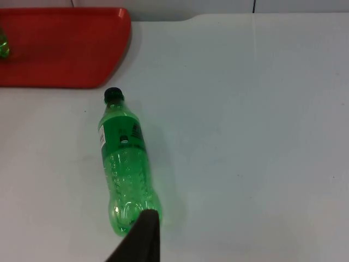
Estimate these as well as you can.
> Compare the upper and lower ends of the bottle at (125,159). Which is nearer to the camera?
Lower.
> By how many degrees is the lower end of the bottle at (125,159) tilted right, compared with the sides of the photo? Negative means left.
9
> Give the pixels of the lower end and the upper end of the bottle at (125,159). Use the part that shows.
(136,233) and (113,87)
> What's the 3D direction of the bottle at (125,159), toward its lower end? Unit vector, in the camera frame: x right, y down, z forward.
x=0.22, y=0.67, z=-0.71
